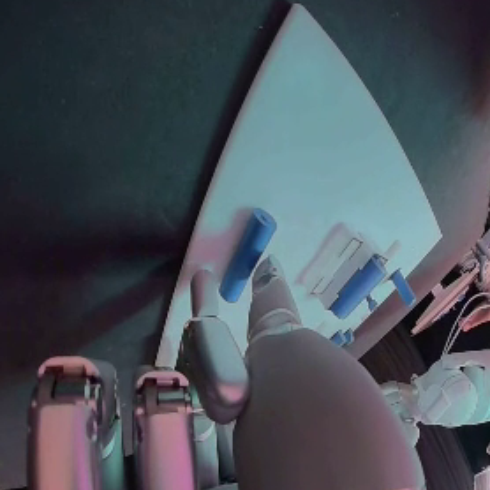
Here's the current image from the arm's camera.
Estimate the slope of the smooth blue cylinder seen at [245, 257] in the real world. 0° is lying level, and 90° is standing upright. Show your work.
Ends: upper [267, 214]; lower [225, 300]
Axis, lower to upper (right, down, forward): (0.45, -0.76, -0.47)
Up: (0.41, 0.65, -0.64)
Result: 0 degrees
